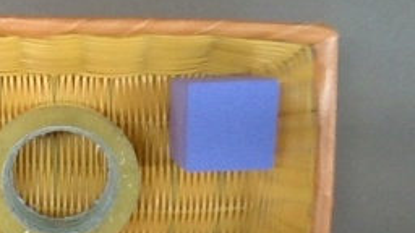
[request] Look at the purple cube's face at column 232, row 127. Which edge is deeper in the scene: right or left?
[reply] the right edge
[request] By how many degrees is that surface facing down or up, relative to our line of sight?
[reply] 7° down
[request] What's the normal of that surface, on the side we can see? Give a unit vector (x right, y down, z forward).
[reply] [0.22, 0.10, -0.97]
